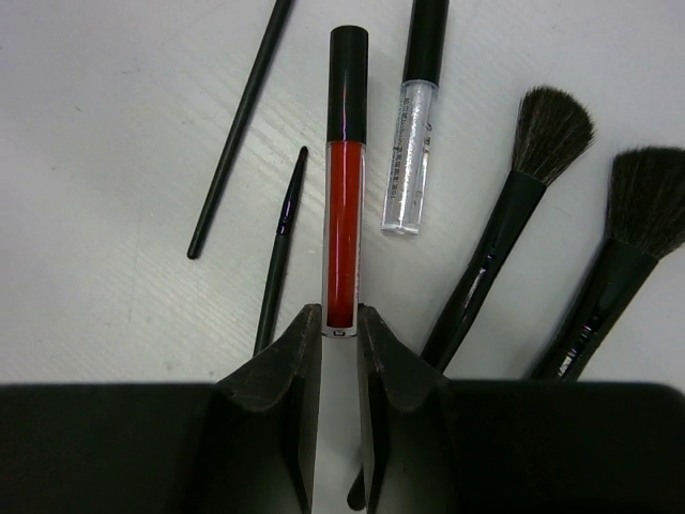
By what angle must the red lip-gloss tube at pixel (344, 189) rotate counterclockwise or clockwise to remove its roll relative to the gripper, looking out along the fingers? Turn it 3 deg CCW.
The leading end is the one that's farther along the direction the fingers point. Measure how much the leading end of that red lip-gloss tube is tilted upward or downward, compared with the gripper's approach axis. 50 deg up.
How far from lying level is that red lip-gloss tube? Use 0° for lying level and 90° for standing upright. 10 deg.
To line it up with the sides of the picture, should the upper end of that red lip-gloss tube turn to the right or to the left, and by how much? Turn it 2 deg left.
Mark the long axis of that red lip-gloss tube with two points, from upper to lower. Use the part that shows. (348, 26) and (340, 337)
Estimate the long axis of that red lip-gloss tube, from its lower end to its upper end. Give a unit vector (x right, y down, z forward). [0.03, -0.99, -0.16]
